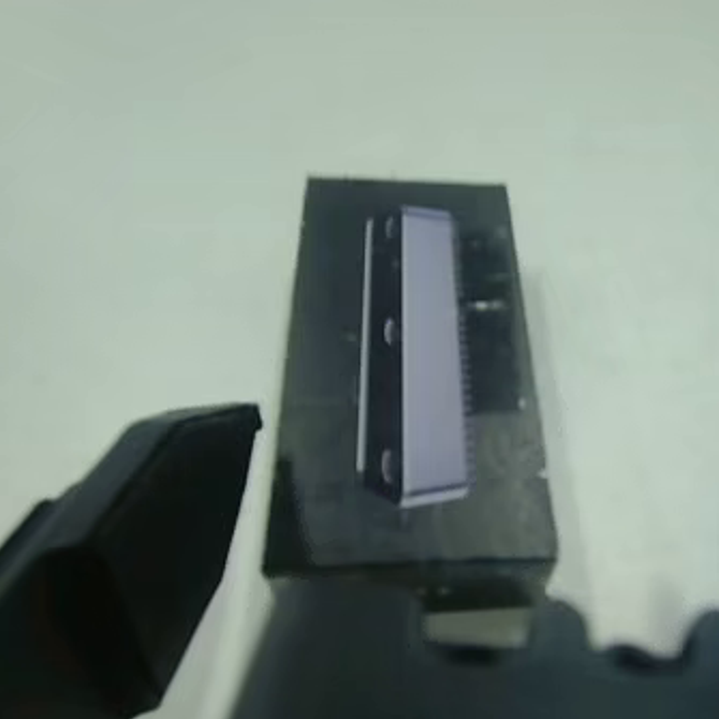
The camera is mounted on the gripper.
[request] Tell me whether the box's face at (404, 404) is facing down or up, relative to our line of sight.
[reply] Up
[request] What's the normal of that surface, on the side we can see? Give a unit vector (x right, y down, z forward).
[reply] (-0.14, -0.66, -0.74)
